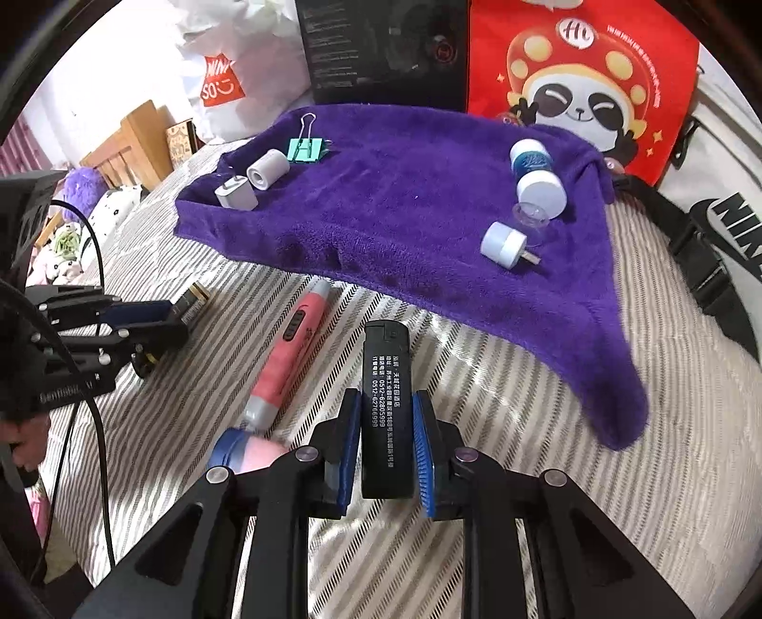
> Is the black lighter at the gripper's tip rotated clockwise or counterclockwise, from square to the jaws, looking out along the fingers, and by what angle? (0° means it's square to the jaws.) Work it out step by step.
Ends: upper (386, 320); lower (387, 499)
Axis, lower to upper (right, down, forward): [0.01, -0.85, 0.53]
Fingers: [0.02, -0.21, 0.98]
Result: 0°.
